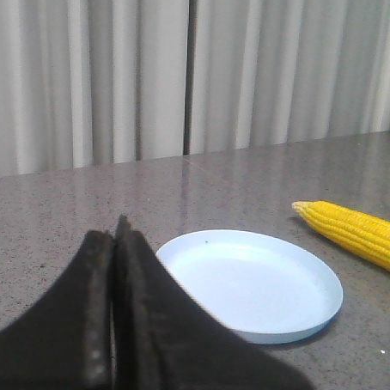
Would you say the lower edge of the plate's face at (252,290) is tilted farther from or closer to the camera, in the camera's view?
Closer to the camera.
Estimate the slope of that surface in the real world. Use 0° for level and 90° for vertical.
1 degree.
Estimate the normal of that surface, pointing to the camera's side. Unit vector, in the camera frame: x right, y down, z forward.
(0.04, -0.92, -0.38)
